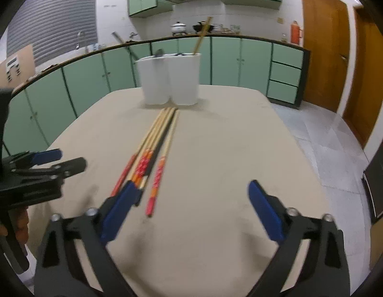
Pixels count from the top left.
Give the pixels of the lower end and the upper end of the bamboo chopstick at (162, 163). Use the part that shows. (148, 216) and (178, 110)
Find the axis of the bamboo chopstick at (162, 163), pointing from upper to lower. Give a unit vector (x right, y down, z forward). (-0.06, 0.64, -0.76)
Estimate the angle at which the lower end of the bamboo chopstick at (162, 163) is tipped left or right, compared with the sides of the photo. Left by 16°
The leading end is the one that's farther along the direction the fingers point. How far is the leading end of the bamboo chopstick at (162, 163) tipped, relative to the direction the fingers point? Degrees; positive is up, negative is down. 23
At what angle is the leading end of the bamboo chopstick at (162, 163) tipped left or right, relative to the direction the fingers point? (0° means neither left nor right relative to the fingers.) Right by 3°
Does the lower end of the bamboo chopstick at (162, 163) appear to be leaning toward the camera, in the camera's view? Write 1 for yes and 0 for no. 1
